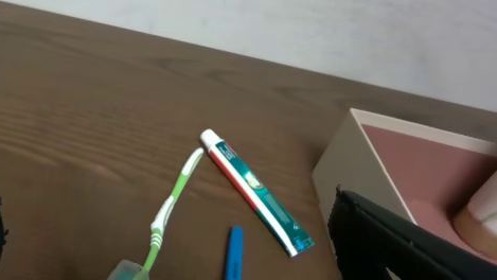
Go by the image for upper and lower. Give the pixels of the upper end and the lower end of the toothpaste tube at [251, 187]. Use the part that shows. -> [204, 131] and [305, 251]
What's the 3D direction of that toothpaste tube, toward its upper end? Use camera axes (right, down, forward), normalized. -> (-0.62, -0.68, 0.40)
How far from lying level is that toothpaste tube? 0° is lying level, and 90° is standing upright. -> 5 degrees
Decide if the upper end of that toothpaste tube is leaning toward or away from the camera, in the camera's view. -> away
